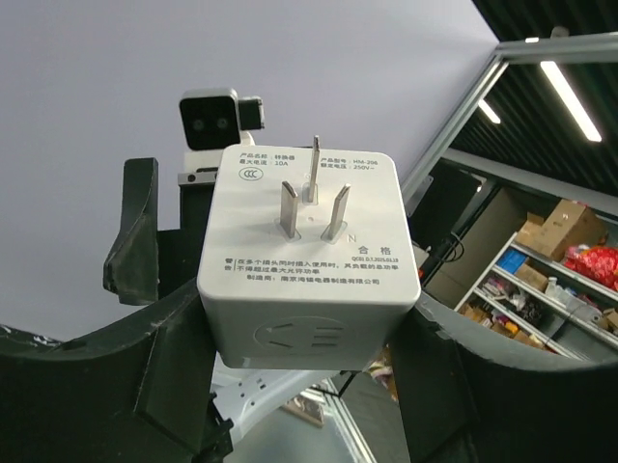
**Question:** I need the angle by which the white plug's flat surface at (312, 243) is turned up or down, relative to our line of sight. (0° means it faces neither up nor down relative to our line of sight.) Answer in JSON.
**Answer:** {"direction": "up", "degrees": 33}

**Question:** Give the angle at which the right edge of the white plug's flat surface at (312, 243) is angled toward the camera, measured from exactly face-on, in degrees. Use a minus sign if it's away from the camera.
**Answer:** -7

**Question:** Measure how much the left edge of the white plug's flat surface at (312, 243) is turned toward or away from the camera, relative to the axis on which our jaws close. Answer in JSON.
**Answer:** {"direction": "toward", "degrees": 5}

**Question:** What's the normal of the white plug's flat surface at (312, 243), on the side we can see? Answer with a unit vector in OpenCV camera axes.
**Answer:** x=0.09, y=-0.57, z=-0.82

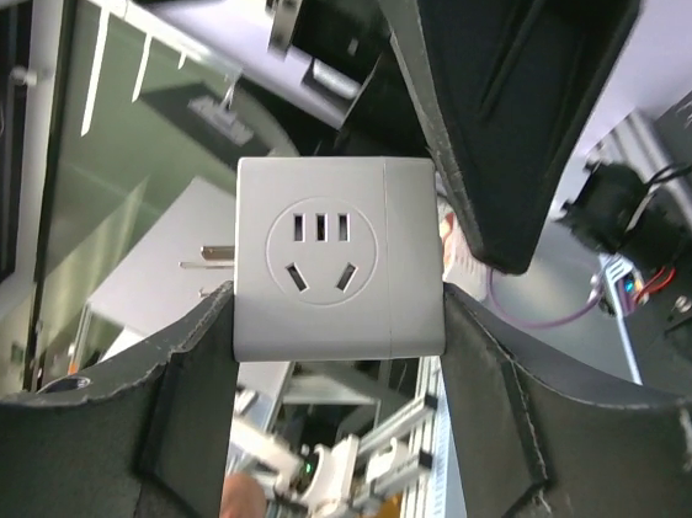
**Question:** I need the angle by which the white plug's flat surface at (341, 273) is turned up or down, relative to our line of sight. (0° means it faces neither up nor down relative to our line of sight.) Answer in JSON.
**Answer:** {"direction": "up", "degrees": 11}

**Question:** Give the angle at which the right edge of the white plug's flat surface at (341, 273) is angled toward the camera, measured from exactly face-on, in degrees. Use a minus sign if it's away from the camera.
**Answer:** 0

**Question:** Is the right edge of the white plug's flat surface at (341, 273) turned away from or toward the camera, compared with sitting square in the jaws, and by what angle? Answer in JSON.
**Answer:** {"direction": "away", "degrees": 1}

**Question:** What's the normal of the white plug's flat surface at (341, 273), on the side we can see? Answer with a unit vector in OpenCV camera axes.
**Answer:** x=0.01, y=-0.22, z=-0.98

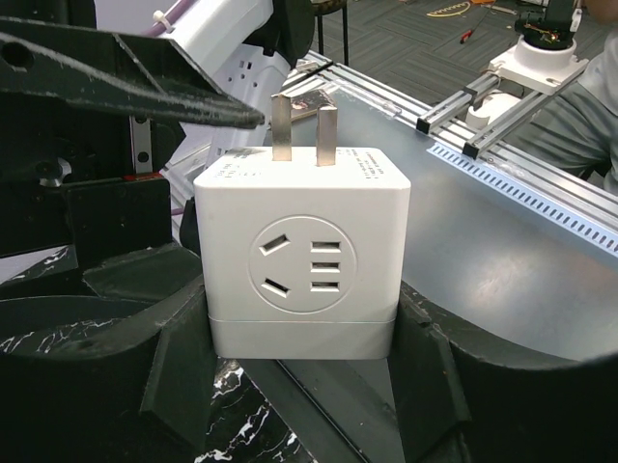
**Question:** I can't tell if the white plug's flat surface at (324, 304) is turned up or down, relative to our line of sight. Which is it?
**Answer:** Down.

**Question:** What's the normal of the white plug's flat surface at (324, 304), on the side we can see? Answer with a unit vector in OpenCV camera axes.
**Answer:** x=-0.01, y=0.37, z=-0.93

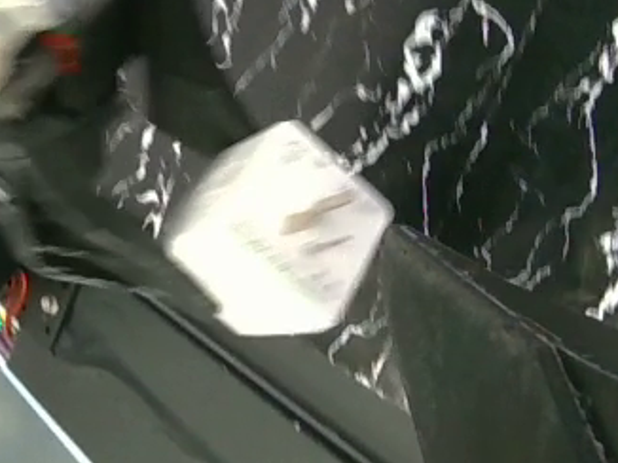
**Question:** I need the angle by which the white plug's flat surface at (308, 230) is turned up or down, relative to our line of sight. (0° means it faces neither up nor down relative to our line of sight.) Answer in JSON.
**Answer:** {"direction": "up", "degrees": 10}

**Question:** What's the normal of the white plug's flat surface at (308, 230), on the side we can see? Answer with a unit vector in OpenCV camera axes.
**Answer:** x=0.54, y=-0.15, z=-0.83

